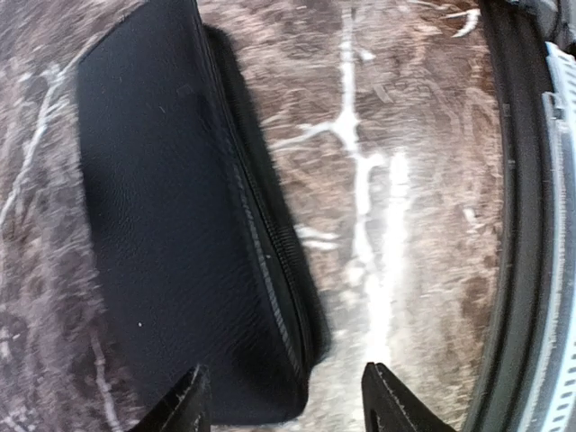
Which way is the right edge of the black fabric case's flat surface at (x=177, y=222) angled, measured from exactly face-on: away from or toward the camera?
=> toward
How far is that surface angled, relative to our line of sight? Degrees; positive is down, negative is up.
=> -3
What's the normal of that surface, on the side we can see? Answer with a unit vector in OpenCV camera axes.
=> x=-0.17, y=-0.06, z=-0.98
